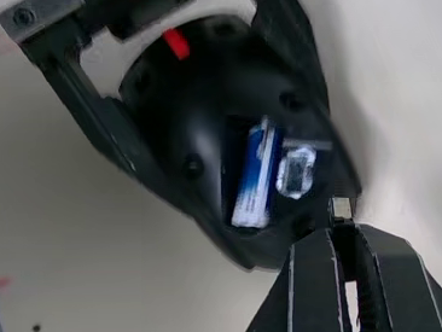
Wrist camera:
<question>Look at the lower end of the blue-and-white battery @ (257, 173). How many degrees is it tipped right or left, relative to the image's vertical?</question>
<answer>11 degrees left</answer>
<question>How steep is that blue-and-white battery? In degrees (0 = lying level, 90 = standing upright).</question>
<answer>12 degrees</answer>
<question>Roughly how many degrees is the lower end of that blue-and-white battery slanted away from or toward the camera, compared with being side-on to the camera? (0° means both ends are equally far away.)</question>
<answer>7 degrees toward</answer>
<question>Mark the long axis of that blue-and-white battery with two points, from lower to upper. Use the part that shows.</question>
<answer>(247, 228) and (268, 118)</answer>
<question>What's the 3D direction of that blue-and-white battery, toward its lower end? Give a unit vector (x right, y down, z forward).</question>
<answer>[-0.20, 0.97, -0.12]</answer>
